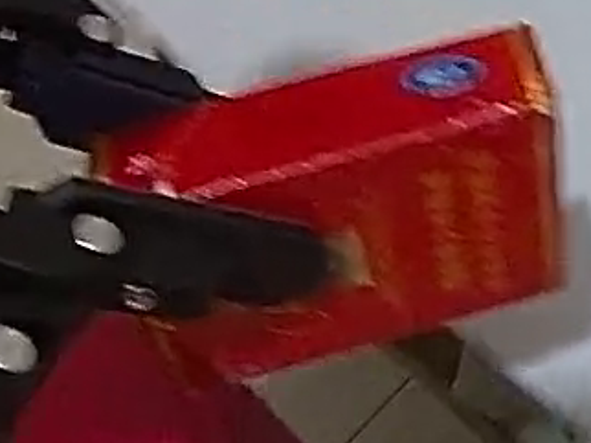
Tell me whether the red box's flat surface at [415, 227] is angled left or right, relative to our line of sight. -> right
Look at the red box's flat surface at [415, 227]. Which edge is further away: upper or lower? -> lower
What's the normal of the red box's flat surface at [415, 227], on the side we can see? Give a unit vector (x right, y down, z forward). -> x=0.09, y=0.70, z=-0.71
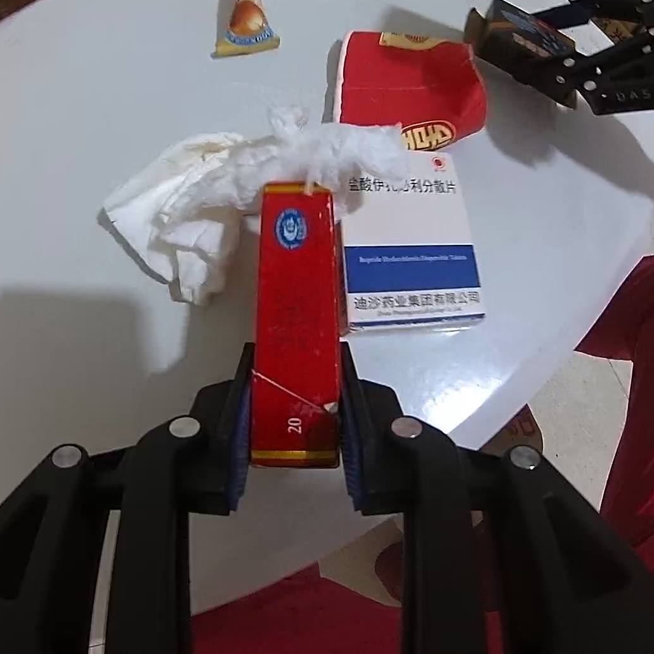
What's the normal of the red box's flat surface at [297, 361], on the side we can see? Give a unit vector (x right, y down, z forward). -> x=0.05, y=-0.39, z=-0.92
